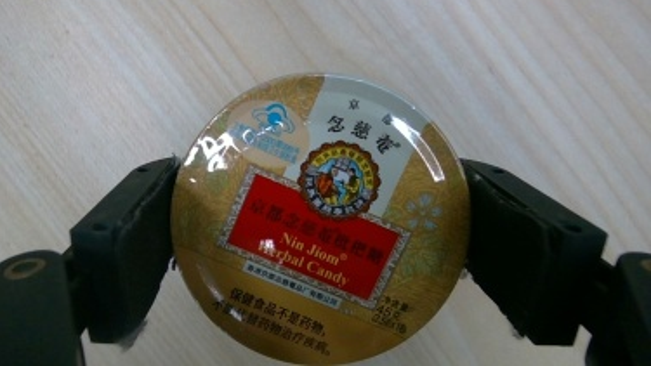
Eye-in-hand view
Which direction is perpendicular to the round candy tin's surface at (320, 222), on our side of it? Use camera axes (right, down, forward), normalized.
x=0.10, y=0.19, z=-0.98
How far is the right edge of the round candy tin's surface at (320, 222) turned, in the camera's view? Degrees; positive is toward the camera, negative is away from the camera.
-5
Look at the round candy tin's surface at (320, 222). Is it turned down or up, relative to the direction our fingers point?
Up
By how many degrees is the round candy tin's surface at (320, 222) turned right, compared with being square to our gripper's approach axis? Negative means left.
-1
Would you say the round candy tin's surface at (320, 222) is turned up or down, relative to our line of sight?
Down
